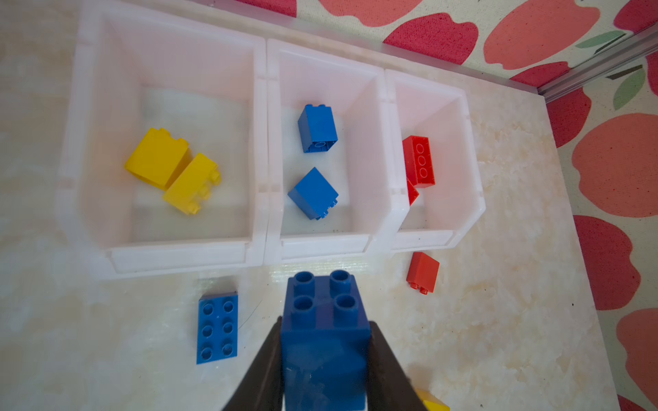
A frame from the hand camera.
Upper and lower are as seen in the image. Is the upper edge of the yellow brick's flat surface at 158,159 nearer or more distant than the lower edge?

More distant.

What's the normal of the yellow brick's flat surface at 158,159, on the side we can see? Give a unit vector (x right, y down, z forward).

[0.36, -0.17, -0.92]

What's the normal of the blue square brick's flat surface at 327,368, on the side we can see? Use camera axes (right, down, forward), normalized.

[0.09, 0.19, -0.98]

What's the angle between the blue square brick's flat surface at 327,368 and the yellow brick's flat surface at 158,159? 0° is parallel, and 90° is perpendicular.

26 degrees.

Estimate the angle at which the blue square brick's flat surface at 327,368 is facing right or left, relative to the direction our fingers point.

Right by 4 degrees.

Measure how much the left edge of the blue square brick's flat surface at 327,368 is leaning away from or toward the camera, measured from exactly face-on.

Toward by 6 degrees.

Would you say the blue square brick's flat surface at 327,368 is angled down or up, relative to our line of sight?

Down.

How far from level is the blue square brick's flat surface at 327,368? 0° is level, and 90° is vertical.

27 degrees.

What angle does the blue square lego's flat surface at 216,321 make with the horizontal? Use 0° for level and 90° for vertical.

1 degree.

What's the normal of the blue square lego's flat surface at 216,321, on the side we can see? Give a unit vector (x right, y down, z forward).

[0.36, -0.18, -0.92]

